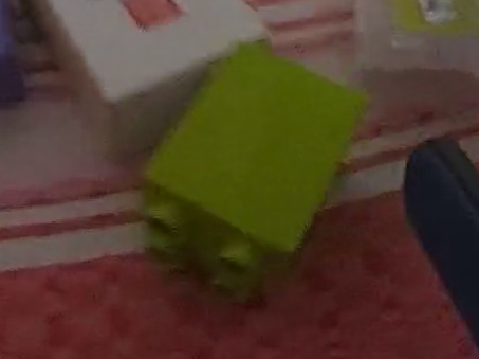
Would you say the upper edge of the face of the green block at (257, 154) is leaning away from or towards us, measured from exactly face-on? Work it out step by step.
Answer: Normal (right, down, forward): x=0.11, y=-0.44, z=-0.89
Result: Away from us.
